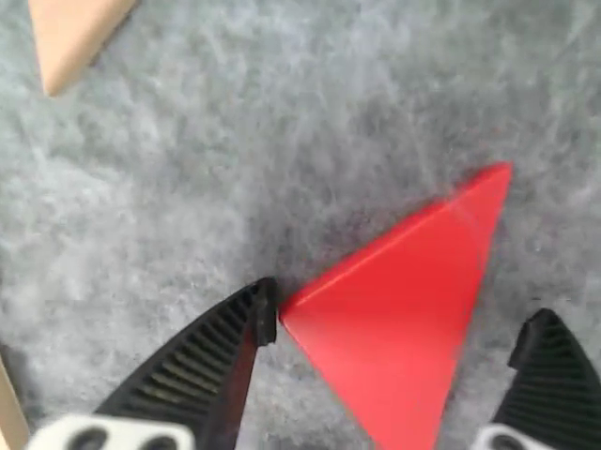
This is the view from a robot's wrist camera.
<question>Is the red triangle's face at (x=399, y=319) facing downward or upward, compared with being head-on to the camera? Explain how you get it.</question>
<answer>Normal (right, down, forward): x=-0.02, y=0.30, z=-0.95
Result: down</answer>
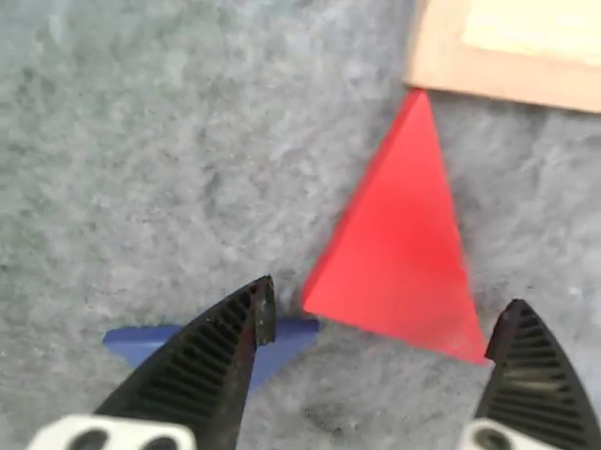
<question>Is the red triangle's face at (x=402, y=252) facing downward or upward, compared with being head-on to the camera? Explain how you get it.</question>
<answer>Normal (right, down, forward): x=0.05, y=0.42, z=-0.91
Result: down</answer>
